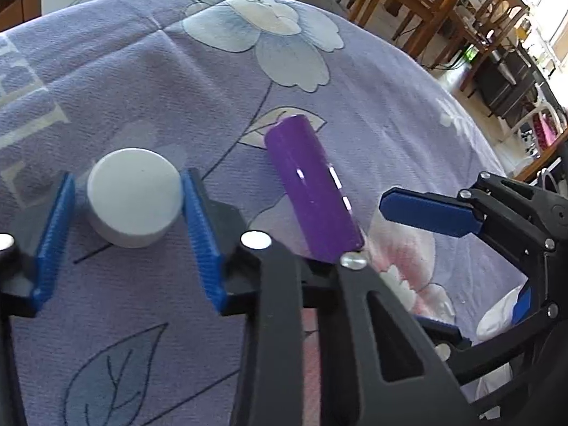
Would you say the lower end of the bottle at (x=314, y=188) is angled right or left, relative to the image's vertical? Right
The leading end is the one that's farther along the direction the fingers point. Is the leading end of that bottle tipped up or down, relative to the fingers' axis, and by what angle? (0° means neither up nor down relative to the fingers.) Up by 40°
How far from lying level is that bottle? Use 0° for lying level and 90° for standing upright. 0°
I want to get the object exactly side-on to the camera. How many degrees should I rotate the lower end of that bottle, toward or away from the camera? Turn it away from the camera by 7°
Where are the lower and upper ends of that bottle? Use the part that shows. (x=341, y=258) and (x=281, y=119)
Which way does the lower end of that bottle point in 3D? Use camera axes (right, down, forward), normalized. (0.39, 0.92, -0.09)
